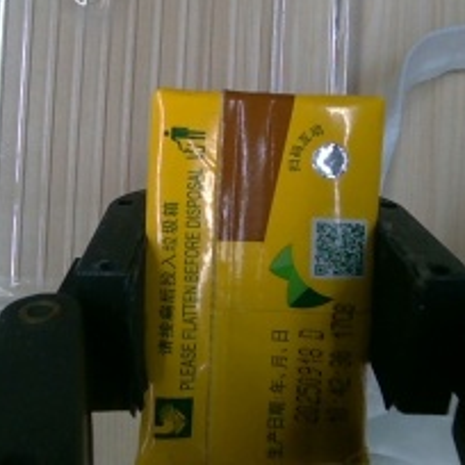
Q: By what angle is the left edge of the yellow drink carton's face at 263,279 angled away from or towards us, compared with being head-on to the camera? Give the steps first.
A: Normal (right, down, forward): x=0.08, y=0.03, z=-1.00
Result: Towards by 8°.
